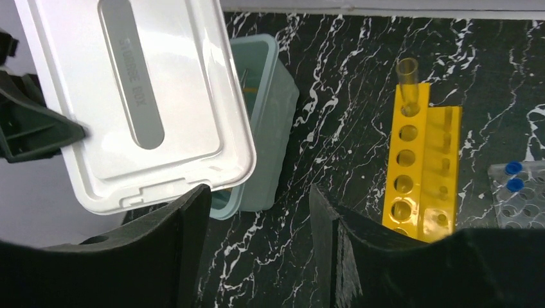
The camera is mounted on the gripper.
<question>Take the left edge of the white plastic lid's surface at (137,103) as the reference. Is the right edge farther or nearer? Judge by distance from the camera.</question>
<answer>Nearer</answer>
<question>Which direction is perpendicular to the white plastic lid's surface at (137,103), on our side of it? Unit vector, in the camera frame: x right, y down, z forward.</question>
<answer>(-0.08, 0.10, -0.99)</answer>
